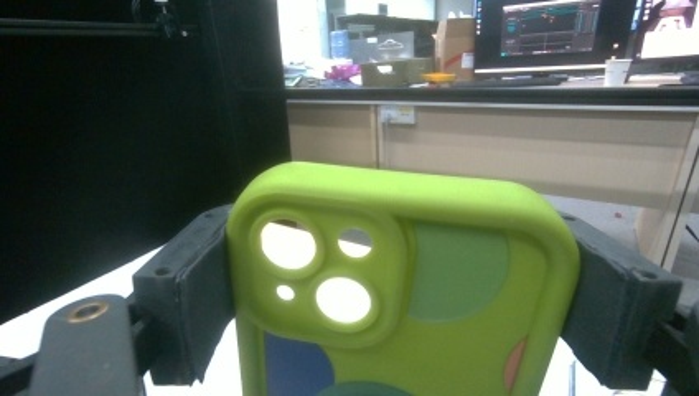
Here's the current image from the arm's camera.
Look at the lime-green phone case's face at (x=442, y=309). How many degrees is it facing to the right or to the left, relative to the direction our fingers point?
6° to the left.

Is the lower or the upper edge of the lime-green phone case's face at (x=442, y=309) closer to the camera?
The upper edge.

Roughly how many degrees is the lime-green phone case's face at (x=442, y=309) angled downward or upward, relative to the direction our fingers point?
2° upward.

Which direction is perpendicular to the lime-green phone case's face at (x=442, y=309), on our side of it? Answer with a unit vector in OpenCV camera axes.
x=-0.11, y=0.27, z=-0.96

